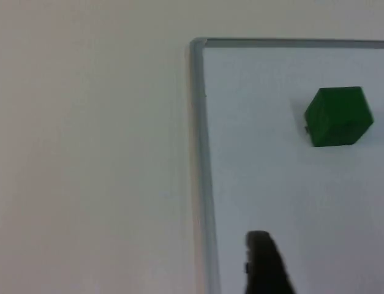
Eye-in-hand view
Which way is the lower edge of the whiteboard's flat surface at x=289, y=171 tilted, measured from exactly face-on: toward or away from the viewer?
Toward.
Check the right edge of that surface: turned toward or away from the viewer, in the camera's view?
Away.
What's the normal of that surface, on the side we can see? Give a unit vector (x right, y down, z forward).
(0.09, -0.51, -0.86)
